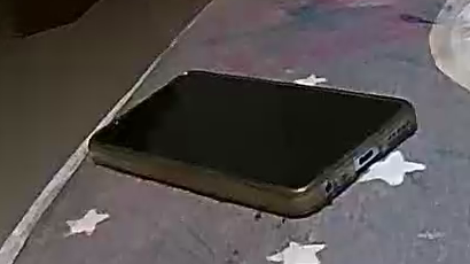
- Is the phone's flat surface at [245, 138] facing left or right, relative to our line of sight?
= Left.
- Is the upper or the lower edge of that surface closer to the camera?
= Lower.
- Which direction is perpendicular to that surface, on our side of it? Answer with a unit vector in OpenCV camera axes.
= (-0.28, -0.87, -0.39)
